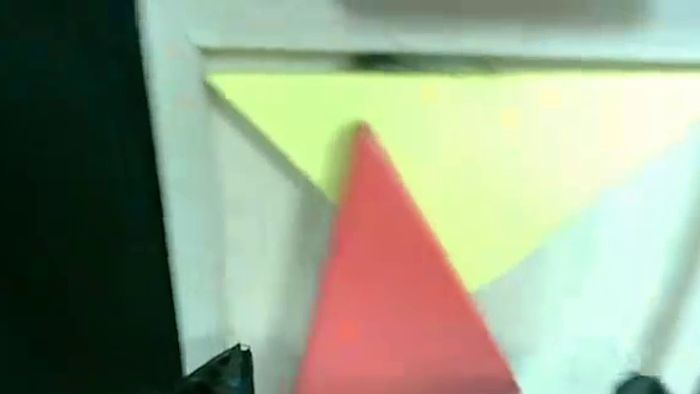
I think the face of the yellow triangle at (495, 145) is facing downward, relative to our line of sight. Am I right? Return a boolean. true
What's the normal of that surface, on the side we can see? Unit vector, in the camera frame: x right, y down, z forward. [0.04, 0.33, -0.94]
